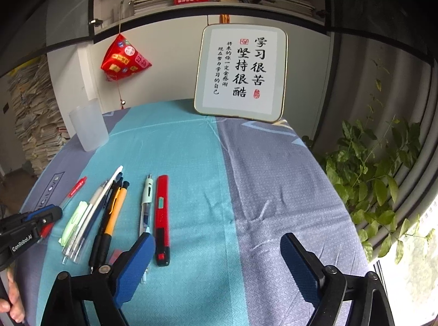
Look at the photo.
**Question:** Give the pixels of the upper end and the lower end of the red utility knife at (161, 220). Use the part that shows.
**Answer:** (162, 174) and (164, 266)

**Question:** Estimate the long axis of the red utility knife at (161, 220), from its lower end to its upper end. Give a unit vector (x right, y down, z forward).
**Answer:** [-0.23, -0.57, 0.79]

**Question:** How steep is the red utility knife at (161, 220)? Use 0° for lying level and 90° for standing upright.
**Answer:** 2 deg.

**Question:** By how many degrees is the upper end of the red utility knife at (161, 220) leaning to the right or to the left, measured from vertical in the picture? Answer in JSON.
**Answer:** {"direction": "left", "degrees": 1}

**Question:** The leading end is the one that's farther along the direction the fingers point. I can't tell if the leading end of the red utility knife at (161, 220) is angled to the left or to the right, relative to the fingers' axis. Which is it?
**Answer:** Left.

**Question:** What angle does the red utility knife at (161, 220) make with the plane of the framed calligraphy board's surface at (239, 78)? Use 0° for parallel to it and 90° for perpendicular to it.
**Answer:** 54 deg.

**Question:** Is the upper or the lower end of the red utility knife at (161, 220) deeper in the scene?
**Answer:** The upper end.

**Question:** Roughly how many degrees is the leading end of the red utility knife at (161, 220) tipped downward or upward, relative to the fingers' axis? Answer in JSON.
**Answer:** {"direction": "up", "degrees": 29}

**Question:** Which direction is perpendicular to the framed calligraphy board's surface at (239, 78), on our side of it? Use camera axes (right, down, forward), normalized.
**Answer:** [-0.24, 0.21, -0.95]

